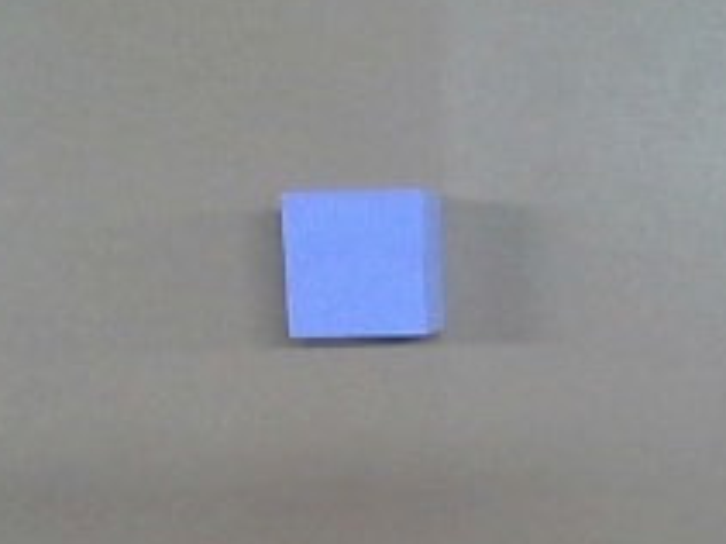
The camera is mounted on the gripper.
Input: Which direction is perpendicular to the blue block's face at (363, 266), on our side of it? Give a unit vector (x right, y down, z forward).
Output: (-0.20, 0.05, -0.98)
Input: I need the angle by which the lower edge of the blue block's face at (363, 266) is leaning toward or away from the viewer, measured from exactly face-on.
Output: 3° away
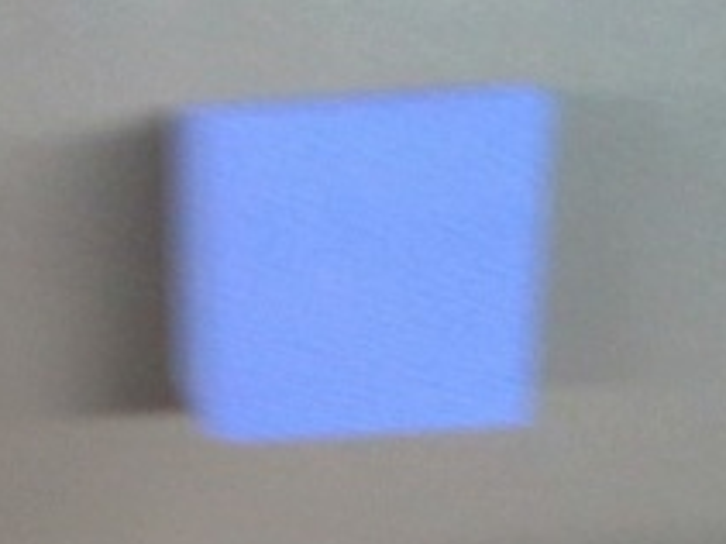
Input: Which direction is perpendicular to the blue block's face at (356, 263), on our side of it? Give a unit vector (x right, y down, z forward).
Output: (0.18, 0.17, -0.97)
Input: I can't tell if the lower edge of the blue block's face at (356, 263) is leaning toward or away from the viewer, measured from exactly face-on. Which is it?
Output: away
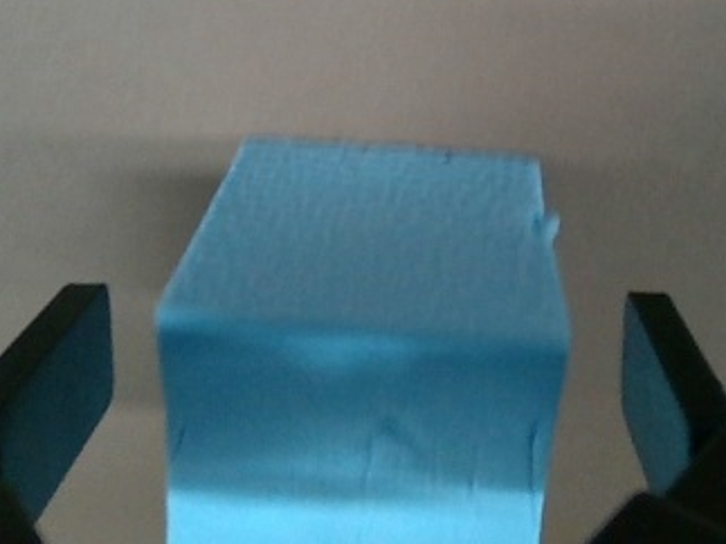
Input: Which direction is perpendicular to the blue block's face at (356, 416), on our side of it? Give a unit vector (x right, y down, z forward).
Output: (-0.07, 0.50, -0.86)
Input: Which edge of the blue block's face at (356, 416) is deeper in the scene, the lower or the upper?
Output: lower
